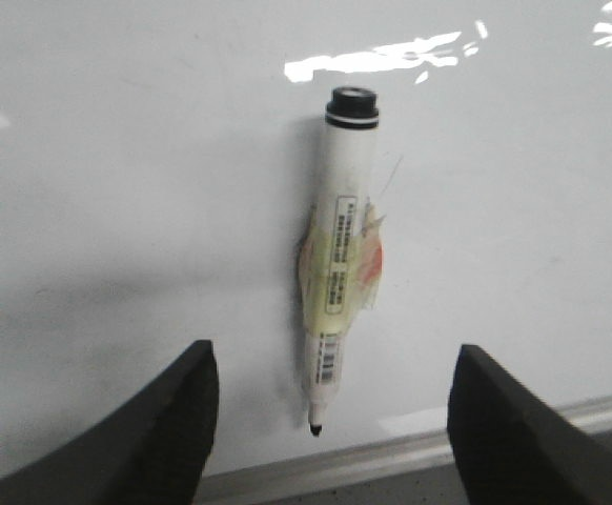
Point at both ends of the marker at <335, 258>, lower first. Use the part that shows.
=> <313, 435> and <356, 87>
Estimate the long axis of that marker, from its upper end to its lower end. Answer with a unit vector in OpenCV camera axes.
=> x=-0.07, y=0.83, z=0.55
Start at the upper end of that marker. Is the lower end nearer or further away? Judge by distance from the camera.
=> Further away.
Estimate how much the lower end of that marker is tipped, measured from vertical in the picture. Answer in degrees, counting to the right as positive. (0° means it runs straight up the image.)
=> -7
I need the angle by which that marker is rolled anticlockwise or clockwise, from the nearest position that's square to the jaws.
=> Clockwise by 3 degrees.
